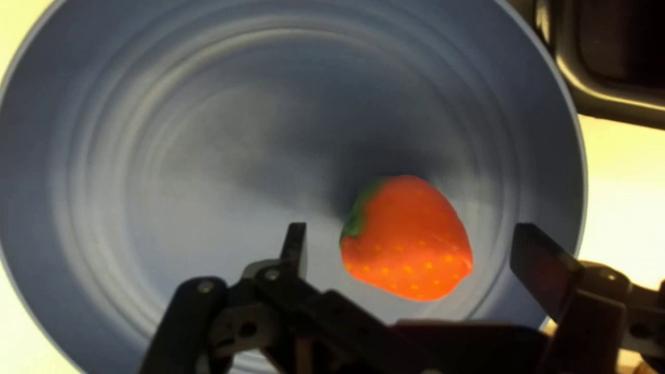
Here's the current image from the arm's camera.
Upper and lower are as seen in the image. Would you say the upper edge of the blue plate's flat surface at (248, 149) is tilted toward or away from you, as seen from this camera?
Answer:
toward
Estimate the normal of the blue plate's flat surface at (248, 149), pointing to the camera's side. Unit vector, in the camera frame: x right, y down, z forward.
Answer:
x=0.04, y=0.38, z=-0.93
